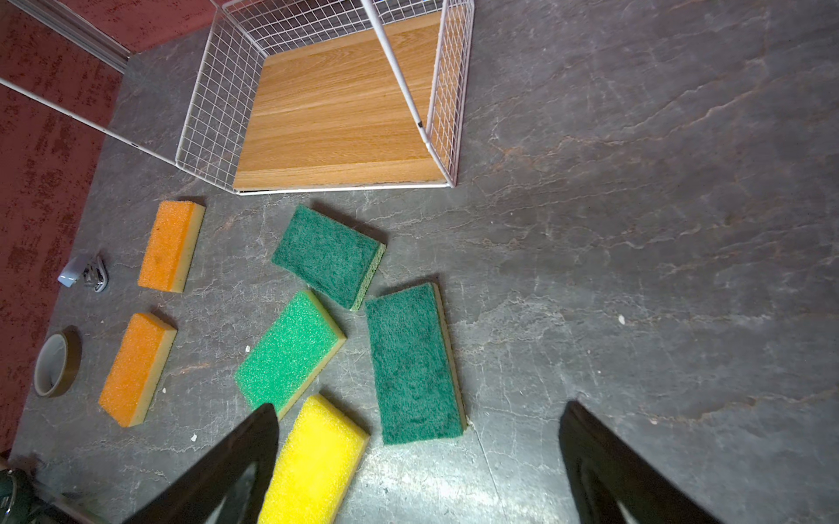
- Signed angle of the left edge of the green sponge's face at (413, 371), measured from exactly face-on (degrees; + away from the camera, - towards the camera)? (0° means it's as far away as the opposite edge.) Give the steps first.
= Normal (right, down, forward): x=-0.34, y=-0.21, z=-0.92
Result: 21
